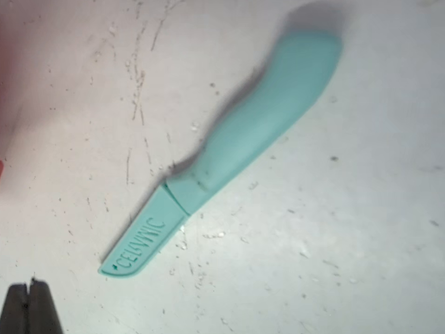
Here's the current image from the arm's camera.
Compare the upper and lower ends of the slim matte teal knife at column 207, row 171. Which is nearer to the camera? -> The upper end
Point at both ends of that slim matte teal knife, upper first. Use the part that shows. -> column 338, row 37 and column 104, row 277
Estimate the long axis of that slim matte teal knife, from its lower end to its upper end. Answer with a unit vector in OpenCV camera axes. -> (0.60, -0.65, -0.48)
